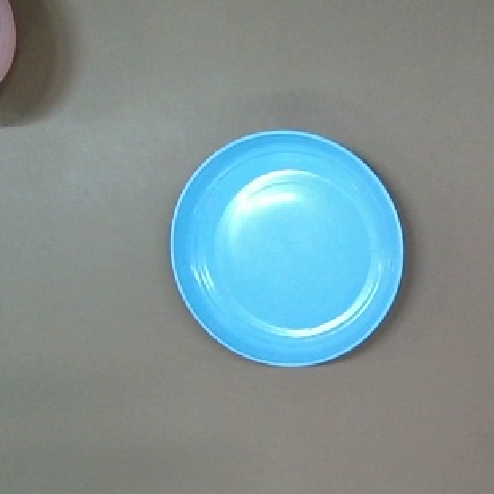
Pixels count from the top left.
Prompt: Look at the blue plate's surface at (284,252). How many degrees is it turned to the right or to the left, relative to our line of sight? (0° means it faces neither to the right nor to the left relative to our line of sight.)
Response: 13° left

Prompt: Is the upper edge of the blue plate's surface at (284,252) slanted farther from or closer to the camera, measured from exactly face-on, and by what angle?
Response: 2° closer

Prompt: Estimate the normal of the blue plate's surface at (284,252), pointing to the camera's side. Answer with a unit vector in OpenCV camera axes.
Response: x=-0.28, y=0.03, z=-0.96

